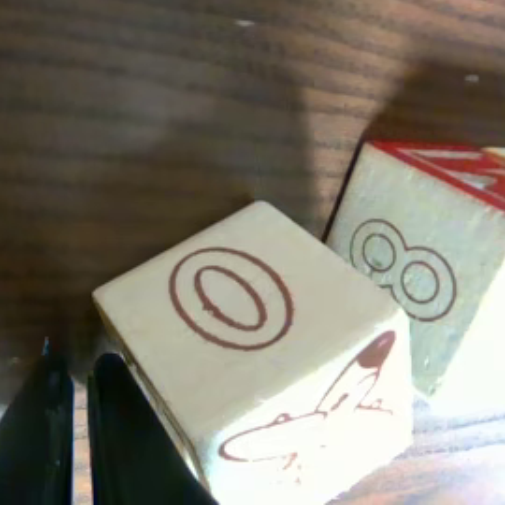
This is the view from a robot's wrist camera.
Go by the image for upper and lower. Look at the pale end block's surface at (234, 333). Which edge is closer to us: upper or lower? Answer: The lower edge.
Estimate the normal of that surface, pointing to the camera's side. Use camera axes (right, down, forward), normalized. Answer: [0.04, -0.61, -0.79]
